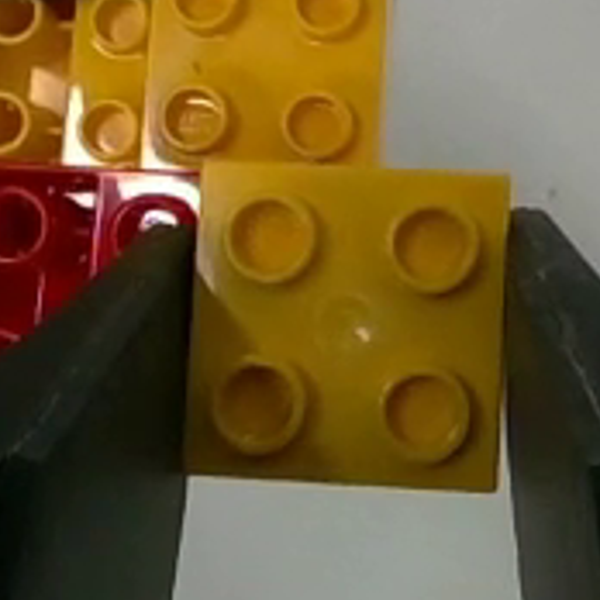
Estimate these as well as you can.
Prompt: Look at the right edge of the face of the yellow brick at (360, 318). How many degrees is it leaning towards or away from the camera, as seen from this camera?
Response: towards the camera by 4 degrees

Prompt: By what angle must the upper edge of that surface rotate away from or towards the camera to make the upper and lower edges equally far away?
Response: turn it towards the camera by 4 degrees

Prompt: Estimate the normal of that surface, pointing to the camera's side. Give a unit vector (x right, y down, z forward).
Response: [-0.11, -0.09, -0.99]

